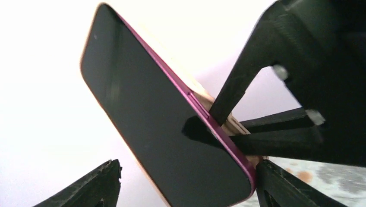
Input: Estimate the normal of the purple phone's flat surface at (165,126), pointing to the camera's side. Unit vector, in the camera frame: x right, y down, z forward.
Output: (-0.52, 0.26, -0.81)
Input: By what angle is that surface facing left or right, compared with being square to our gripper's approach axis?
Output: left by 30 deg
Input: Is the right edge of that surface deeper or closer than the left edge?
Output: closer
